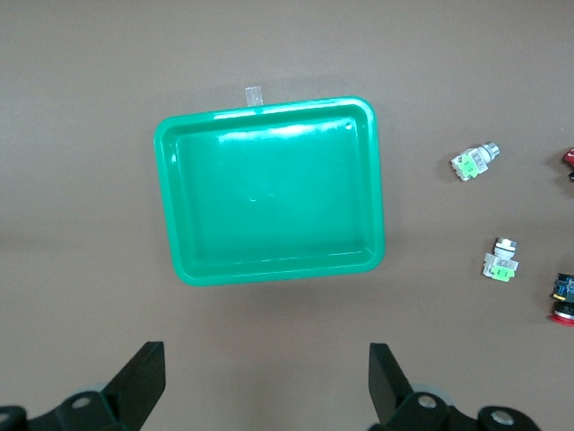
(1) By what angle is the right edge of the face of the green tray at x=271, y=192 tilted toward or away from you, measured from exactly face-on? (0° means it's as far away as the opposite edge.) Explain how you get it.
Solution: Normal (right, down, forward): (-0.03, 0.18, -0.98)
Result: 5° toward me
